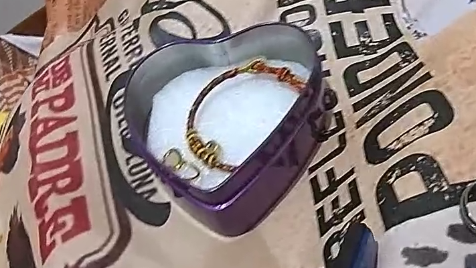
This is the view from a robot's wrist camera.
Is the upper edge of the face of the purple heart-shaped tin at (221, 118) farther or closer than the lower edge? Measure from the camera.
Farther.
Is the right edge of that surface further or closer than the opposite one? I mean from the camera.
Closer.
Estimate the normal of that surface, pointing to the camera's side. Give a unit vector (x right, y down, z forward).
x=-0.30, y=-0.60, z=-0.74
